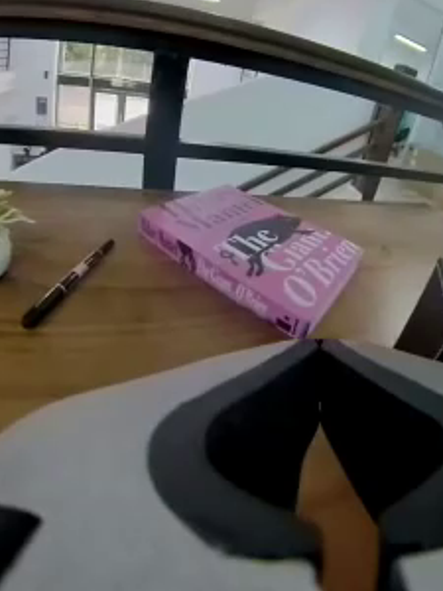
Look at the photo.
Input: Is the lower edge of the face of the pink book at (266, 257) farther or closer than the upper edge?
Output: closer
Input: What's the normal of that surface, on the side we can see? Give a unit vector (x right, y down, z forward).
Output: x=0.07, y=-0.71, z=-0.70
